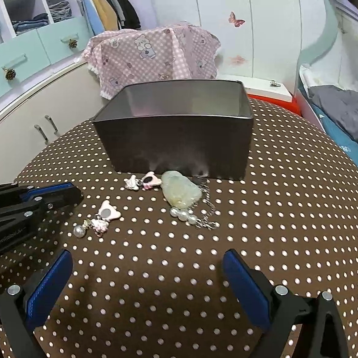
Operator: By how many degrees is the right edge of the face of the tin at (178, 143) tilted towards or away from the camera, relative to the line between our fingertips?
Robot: 16° towards
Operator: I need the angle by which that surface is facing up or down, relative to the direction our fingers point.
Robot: 41° down
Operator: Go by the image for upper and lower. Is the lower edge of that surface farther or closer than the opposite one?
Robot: farther
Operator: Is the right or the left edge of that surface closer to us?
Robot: right
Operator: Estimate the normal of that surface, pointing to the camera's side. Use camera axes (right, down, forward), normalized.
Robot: [-0.17, 0.73, -0.66]
